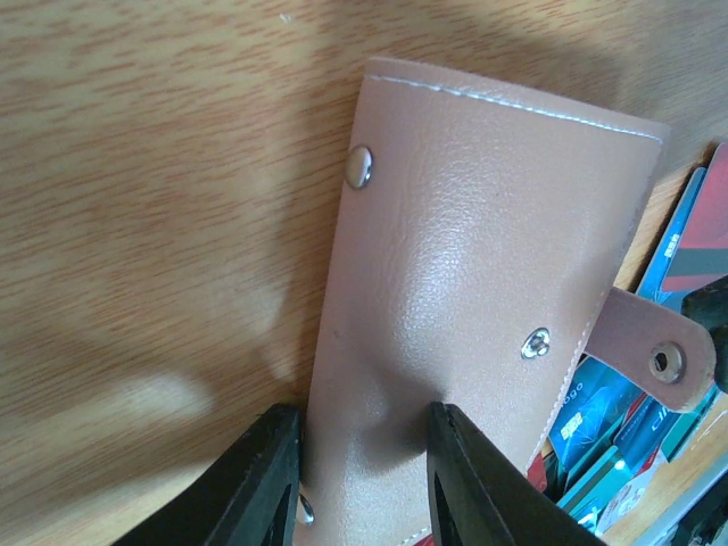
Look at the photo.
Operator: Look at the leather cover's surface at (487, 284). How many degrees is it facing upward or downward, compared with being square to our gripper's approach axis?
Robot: 2 deg downward
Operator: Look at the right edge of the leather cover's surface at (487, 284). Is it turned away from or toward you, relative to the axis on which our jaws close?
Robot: away from me
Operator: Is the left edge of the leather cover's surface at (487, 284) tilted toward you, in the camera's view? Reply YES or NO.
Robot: YES
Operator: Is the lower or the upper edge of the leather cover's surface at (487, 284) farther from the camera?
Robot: the lower edge
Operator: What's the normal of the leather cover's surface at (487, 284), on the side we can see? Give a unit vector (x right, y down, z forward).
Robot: [0.50, 0.41, -0.76]
